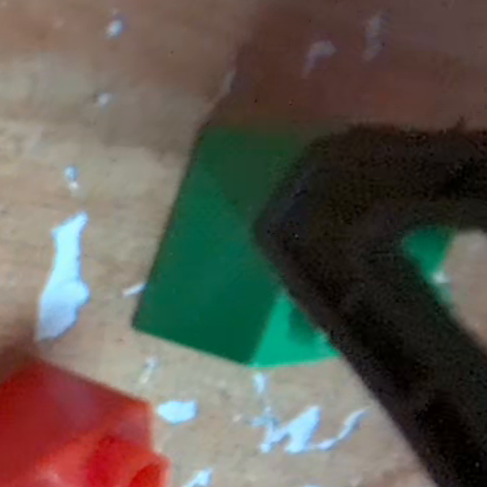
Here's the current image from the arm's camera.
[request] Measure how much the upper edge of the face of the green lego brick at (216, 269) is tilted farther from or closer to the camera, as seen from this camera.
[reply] 6 deg closer
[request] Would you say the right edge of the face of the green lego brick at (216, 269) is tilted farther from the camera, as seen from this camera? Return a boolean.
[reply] False
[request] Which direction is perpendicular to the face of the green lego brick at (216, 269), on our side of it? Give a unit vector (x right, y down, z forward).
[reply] [-0.46, 0.09, -0.88]
